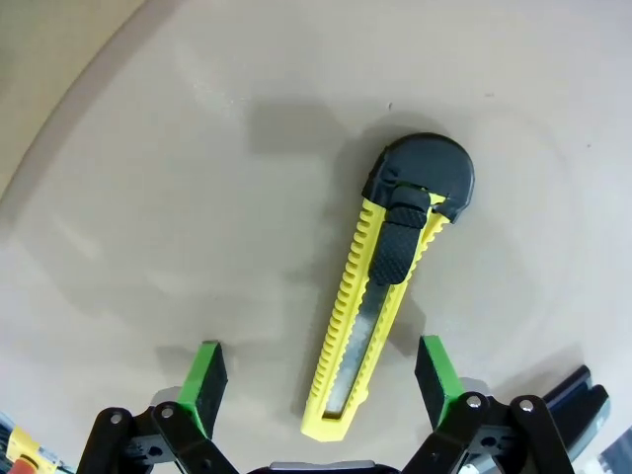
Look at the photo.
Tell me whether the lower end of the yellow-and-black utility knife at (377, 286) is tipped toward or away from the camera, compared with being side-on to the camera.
Away
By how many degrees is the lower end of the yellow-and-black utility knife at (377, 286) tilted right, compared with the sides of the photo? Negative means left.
-20
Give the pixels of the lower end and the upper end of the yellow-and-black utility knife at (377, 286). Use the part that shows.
(315, 439) and (429, 131)
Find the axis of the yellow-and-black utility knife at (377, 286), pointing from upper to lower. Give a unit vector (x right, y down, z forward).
[-0.24, 0.90, 0.36]
